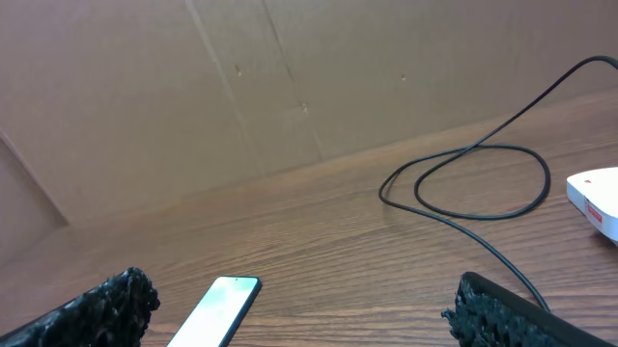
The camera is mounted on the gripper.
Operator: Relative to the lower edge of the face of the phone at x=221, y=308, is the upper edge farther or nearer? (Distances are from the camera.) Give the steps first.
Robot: Normal (right, down, forward): [-0.37, -0.83, -0.42]
Result: Farther.
